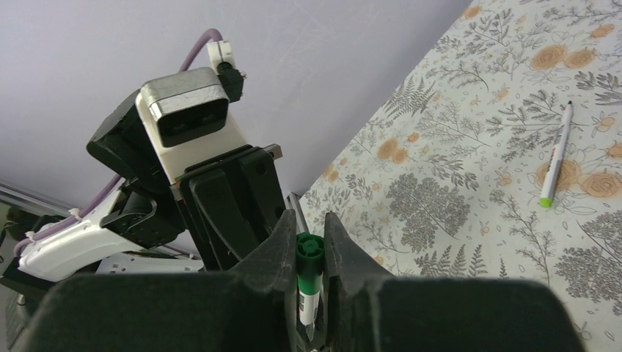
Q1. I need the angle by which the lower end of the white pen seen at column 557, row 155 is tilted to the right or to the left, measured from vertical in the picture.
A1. to the left by 14 degrees

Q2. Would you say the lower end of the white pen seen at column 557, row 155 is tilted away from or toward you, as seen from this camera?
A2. toward me

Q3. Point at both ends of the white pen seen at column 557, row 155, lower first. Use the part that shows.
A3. column 544, row 207 and column 571, row 101

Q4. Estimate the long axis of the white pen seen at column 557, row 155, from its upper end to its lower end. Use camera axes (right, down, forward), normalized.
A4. [-0.42, 0.87, -0.27]

